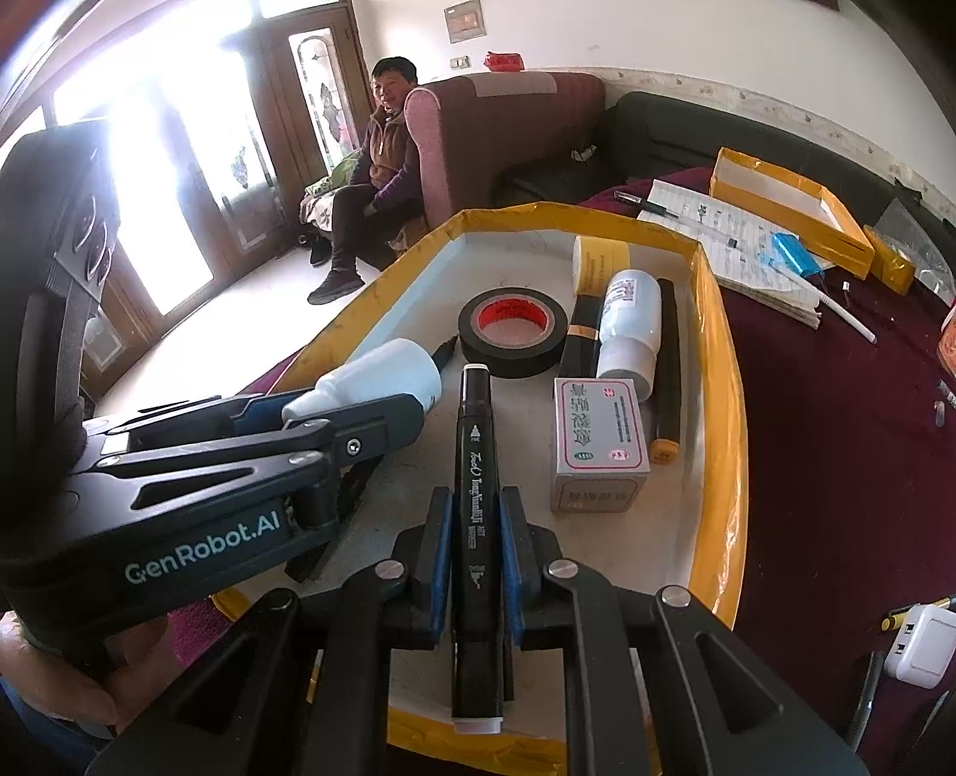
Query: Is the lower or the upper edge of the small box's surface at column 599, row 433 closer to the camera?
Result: Lower.
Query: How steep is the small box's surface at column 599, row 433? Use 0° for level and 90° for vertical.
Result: 1°.
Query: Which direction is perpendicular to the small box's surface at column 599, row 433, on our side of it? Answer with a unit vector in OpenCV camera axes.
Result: [-0.10, -0.65, -0.75]
